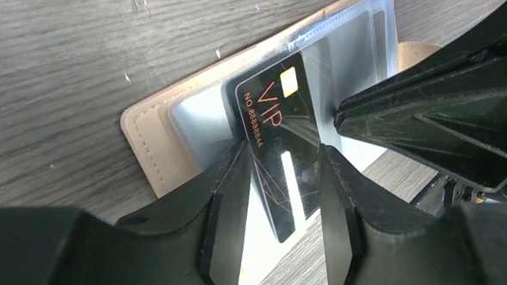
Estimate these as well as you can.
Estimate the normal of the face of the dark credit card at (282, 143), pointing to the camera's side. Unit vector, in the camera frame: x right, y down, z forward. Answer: (0.64, 0.28, -0.71)
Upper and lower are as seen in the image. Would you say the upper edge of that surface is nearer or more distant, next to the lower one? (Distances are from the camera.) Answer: Nearer.
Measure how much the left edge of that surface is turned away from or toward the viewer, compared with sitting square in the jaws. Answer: Toward the viewer by 45 degrees.
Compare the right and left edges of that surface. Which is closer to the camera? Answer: The left edge.
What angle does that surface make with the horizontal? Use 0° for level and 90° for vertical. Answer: 1 degree.
